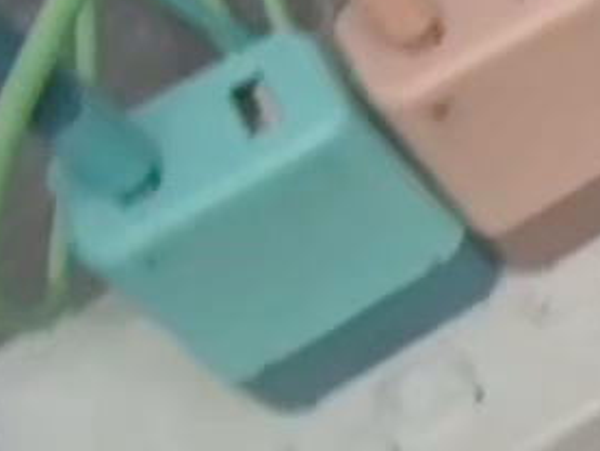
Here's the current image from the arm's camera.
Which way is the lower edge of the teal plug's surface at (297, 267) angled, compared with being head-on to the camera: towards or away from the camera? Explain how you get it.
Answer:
Normal (right, down, forward): (0.25, 0.61, -0.75)
Result: Away
